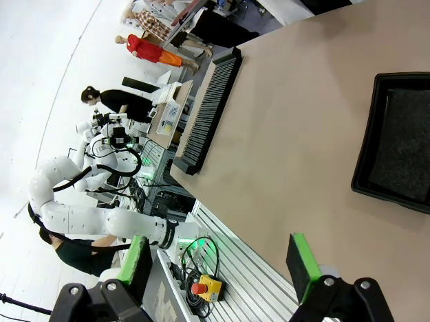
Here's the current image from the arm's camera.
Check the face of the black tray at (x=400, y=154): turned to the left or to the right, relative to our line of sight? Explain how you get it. Normal (right, down, forward): (-0.84, -0.32, -0.45)
Result: left
